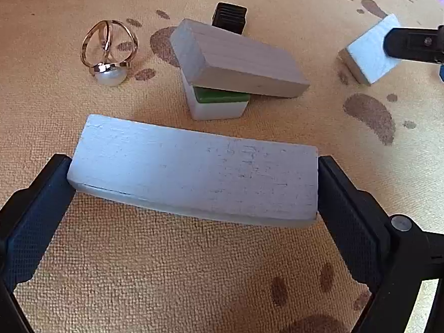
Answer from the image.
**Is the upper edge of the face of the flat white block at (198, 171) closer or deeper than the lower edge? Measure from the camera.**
deeper

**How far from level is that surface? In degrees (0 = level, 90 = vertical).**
11°

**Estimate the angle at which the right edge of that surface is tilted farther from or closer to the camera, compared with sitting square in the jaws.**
1° closer

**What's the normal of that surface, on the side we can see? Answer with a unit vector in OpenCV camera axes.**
[0.09, -0.35, -0.93]

